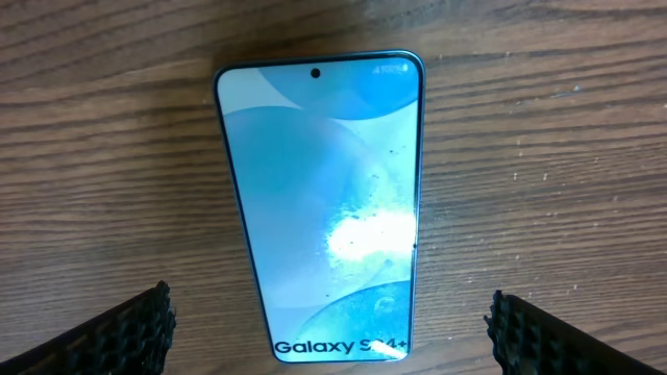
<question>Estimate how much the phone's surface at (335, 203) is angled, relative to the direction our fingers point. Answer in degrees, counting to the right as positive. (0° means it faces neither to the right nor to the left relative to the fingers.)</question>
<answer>-1</answer>
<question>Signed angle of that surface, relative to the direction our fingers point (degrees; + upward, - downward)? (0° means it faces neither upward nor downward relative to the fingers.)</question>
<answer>-1</answer>
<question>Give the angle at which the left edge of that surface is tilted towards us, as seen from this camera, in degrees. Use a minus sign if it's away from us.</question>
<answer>-2</answer>
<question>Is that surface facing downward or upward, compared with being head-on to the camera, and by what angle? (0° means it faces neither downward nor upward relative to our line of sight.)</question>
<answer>Down by 29 deg.</answer>
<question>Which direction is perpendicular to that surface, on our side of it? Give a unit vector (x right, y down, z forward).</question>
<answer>(-0.03, 0.45, -0.89)</answer>
